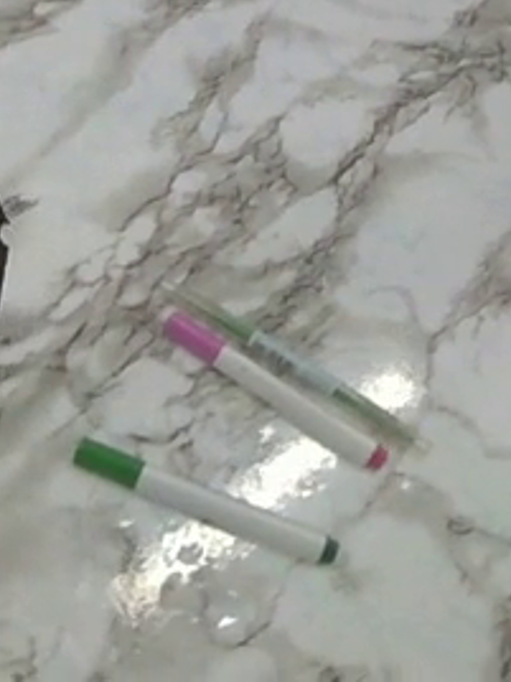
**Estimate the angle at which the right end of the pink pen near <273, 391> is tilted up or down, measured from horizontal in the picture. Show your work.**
Ends: right <384, 465>; left <166, 318>
Result: down by 34 deg

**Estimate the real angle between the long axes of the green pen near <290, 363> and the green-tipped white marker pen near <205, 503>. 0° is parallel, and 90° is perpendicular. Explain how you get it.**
Ends: right <415, 439>; left <169, 288>
Axis, left to right (right, down, forward): x=0.85, y=0.52, z=-0.06
Other ends: right <336, 557>; left <75, 450>
Other axis, left to right: x=0.93, y=0.37, z=0.01
Result: 10 deg

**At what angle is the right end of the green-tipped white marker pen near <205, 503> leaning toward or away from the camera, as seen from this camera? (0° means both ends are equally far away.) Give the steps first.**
Ends: right <336, 557>; left <75, 450>
Axis, left to right (right, down, forward): x=0.93, y=0.37, z=0.01
Result: away from the camera by 1 deg

